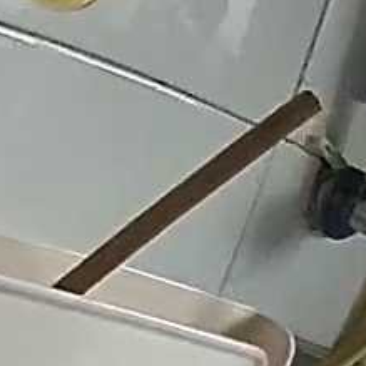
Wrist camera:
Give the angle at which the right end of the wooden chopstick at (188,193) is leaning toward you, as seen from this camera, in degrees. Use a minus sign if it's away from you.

-2

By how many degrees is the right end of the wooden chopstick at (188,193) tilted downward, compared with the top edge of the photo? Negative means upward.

-37

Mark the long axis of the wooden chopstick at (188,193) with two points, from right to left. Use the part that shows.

(318,97) and (60,294)

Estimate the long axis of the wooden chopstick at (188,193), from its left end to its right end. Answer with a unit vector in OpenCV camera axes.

[0.77, -0.64, 0.03]

